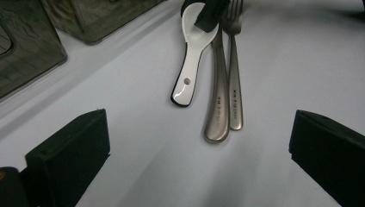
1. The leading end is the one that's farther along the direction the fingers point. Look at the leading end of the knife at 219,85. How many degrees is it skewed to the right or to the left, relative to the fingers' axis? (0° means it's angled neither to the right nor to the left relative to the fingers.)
8 degrees to the right
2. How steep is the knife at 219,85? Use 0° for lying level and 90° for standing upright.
0 degrees
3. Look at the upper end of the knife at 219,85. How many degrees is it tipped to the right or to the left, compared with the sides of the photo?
0 degrees
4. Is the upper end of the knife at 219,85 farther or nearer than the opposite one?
farther
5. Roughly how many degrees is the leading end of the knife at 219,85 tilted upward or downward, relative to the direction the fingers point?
35 degrees upward
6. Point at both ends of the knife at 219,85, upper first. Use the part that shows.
218,24 and 219,143
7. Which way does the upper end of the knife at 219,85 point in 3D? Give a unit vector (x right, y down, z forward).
x=0.12, y=-0.79, z=0.61
